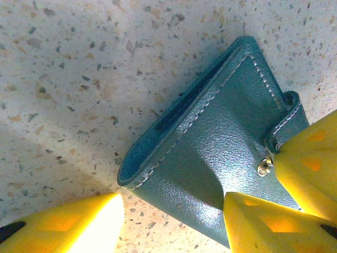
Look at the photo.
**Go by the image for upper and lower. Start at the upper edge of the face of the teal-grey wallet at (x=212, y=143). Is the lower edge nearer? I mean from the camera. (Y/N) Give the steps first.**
Normal (right, down, forward): (0.40, 0.30, -0.87)
Result: N

